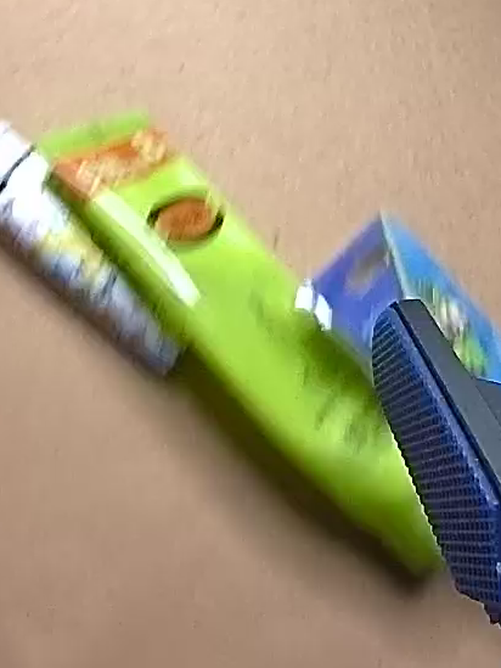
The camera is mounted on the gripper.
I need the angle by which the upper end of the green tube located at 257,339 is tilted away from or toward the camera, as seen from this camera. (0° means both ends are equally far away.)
1 degree away.
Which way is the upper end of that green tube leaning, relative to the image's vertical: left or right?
Left.
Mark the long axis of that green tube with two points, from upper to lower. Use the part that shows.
77,110 and 443,560
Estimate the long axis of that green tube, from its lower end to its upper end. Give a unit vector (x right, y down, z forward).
x=-0.62, y=-0.78, z=0.02
